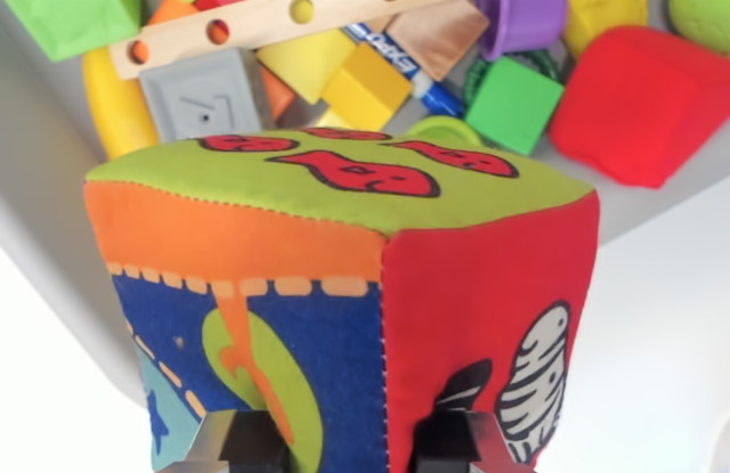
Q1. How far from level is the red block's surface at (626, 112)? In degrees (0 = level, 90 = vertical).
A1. 52 degrees.

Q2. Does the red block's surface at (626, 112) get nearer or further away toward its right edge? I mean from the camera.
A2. Nearer.

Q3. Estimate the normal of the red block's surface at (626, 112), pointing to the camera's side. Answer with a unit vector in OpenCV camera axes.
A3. (-0.79, 0.12, -0.61)

